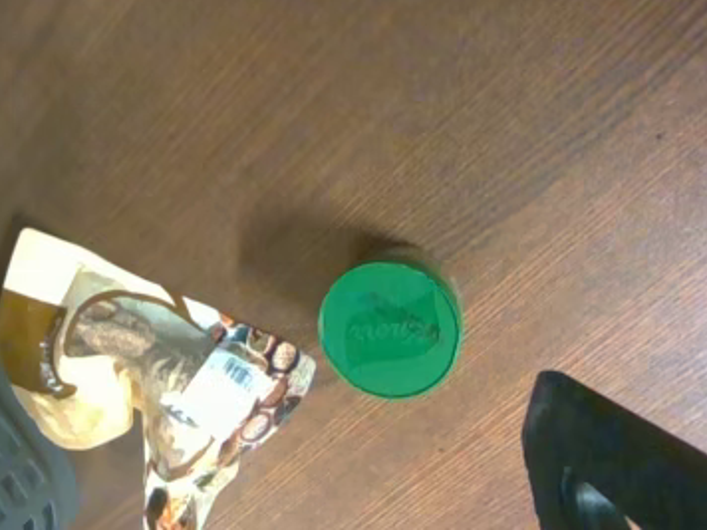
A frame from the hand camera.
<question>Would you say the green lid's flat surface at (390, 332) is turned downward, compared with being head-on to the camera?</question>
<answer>yes</answer>
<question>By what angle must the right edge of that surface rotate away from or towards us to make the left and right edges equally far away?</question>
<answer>turn it away from us by 6°</answer>
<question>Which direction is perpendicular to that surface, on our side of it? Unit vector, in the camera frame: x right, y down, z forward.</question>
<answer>(-0.14, 0.11, -0.98)</answer>
